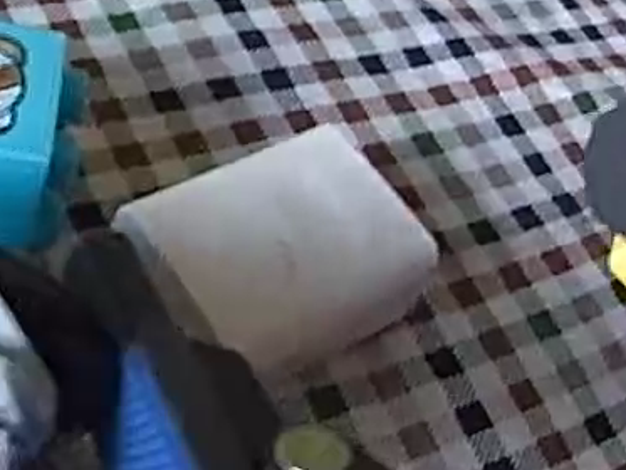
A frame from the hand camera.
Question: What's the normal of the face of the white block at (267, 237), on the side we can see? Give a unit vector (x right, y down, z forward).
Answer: x=0.32, y=-0.61, z=-0.72

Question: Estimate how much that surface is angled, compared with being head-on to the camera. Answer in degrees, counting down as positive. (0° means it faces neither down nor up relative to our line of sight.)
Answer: -40

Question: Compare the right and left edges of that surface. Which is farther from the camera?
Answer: the right edge

